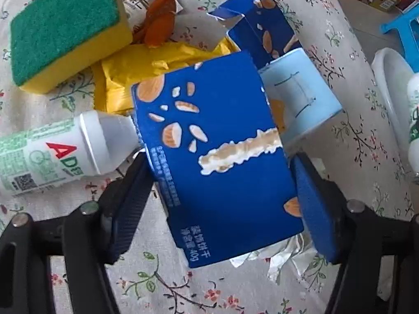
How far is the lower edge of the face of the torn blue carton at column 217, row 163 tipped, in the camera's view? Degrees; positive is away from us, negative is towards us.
4

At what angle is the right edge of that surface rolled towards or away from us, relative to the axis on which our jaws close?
Away from us by 1°.

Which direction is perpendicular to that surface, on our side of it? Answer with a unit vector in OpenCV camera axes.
(-0.01, 0.04, -1.00)

